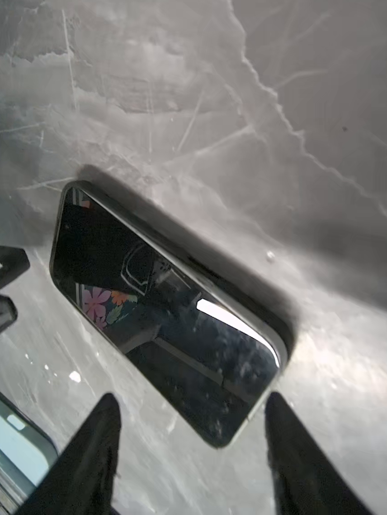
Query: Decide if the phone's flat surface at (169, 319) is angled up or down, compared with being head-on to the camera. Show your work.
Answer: Normal (right, down, forward): x=-0.49, y=0.21, z=-0.85
Result: down
